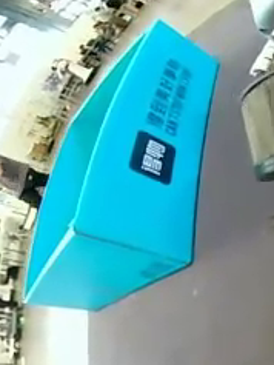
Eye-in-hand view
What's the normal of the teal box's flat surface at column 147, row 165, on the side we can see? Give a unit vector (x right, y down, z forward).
x=0.49, y=-0.42, z=-0.76
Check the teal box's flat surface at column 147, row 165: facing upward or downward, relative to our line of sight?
up
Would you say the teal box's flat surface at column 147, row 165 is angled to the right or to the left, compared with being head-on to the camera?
right
